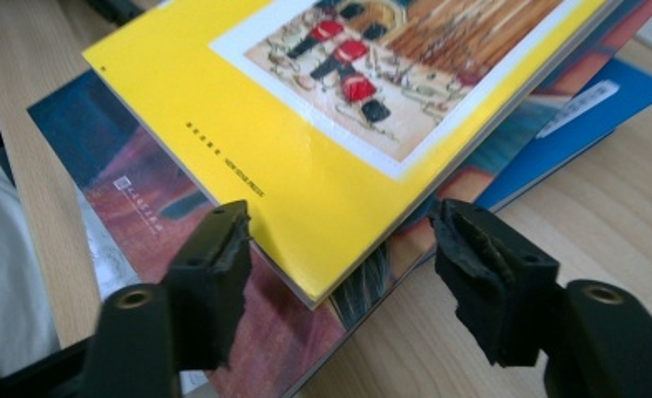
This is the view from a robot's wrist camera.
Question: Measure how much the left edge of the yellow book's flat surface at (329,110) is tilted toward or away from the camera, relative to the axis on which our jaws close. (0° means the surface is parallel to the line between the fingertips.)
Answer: away by 7 deg

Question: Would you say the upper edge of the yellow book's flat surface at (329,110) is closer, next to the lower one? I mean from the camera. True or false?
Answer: false

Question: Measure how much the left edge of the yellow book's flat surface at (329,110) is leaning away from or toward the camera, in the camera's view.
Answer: away by 6 deg

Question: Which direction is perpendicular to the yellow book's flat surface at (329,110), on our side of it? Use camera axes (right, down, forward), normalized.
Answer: (-0.09, -0.46, -0.88)

